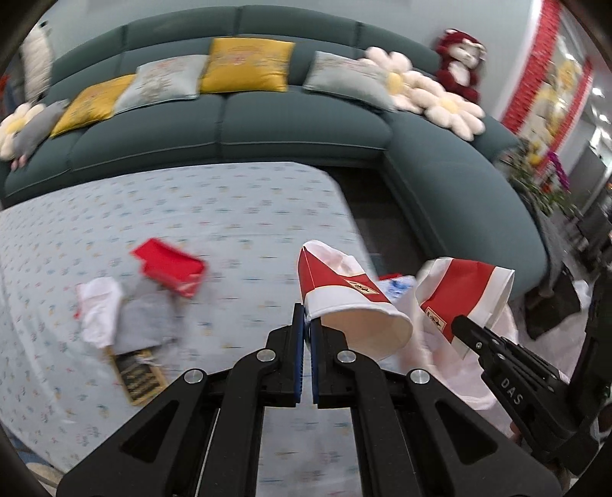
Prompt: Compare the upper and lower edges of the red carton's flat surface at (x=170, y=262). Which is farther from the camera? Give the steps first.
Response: Normal (right, down, forward): (0.27, -0.61, -0.74)
Result: the upper edge

